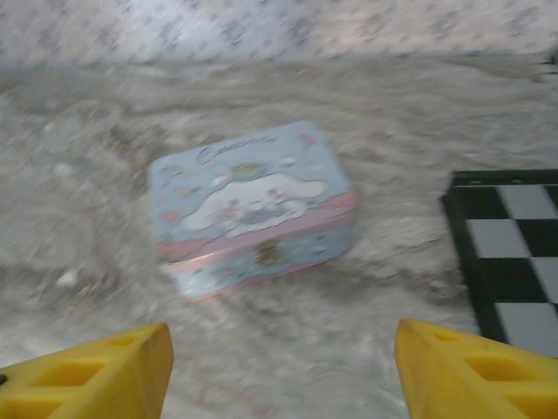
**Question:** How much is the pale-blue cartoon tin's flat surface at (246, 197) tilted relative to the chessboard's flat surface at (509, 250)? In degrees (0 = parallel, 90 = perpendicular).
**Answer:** 2 deg

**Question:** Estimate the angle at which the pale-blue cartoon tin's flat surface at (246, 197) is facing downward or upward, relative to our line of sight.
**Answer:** 39 deg upward

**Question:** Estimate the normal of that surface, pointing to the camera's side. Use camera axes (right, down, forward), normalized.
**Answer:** x=-0.07, y=-0.60, z=-0.80

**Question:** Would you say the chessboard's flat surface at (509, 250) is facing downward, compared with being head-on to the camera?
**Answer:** no

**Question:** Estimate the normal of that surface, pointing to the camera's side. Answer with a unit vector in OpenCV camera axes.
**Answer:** x=-0.09, y=-0.61, z=-0.79

